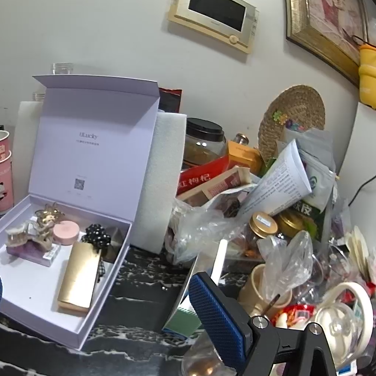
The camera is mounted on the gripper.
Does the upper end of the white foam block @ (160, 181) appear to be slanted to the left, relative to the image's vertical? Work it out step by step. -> Ends: upper (173, 112); lower (143, 250)
Result: No
